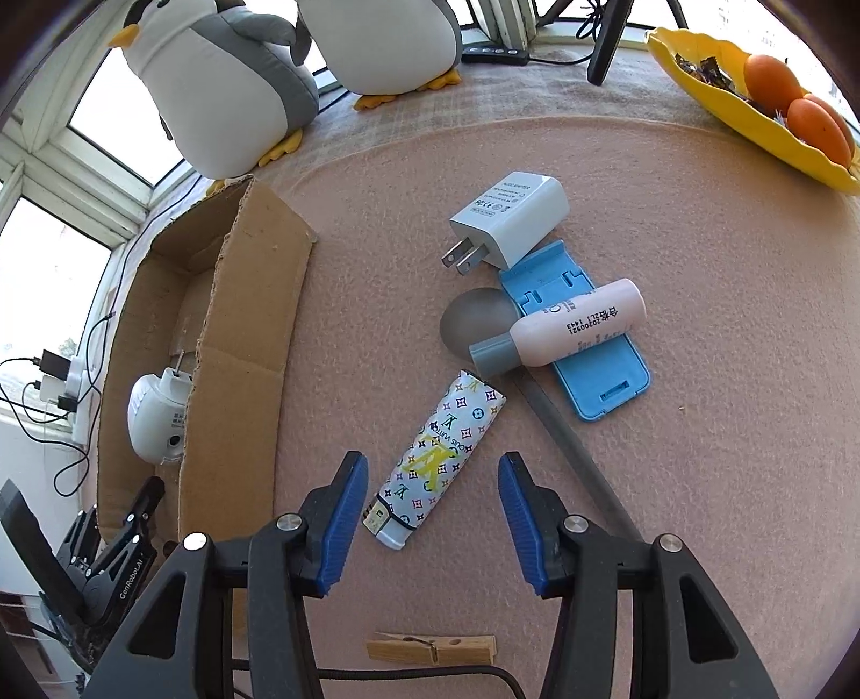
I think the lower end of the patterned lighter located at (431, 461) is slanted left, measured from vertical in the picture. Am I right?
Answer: yes
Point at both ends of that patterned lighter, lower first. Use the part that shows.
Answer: (375, 538) and (486, 383)
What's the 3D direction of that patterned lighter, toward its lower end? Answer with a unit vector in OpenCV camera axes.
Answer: [-0.57, 0.82, -0.08]
